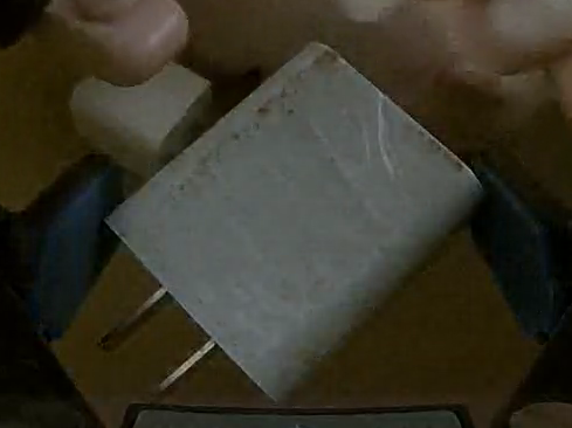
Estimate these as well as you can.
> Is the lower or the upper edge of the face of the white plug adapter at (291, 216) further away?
Upper.
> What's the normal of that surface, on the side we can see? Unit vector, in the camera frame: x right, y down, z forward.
(-0.03, -0.27, -0.96)
